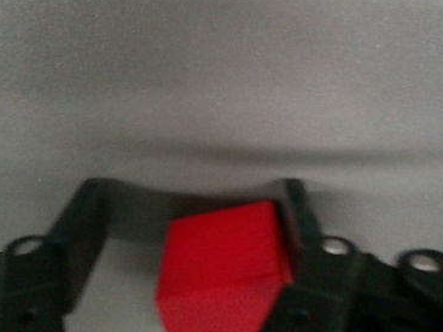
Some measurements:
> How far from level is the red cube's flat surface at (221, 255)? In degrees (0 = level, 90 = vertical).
79°
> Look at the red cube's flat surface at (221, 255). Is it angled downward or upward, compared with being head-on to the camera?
upward
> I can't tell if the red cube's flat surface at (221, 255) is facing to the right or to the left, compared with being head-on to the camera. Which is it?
to the left
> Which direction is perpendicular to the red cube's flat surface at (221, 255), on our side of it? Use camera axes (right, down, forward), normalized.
x=-0.25, y=-0.77, z=-0.59
